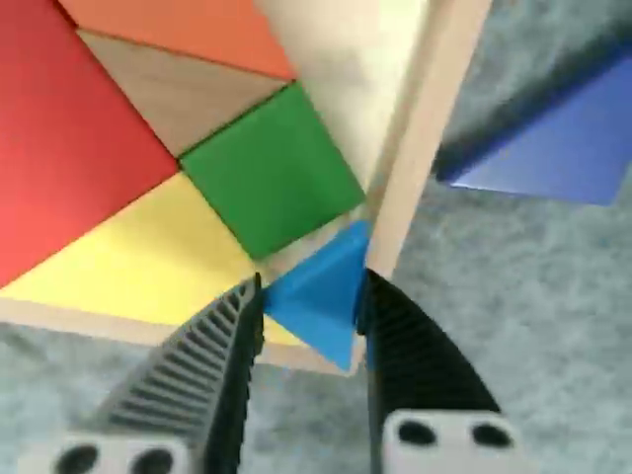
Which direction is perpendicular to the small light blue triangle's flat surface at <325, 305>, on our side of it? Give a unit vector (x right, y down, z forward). [0.11, 0.52, -0.84]
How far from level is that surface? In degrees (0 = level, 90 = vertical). 3 degrees
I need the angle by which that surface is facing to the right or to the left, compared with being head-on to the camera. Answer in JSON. {"direction": "right", "degrees": 10}
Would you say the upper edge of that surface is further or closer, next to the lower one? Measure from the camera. closer
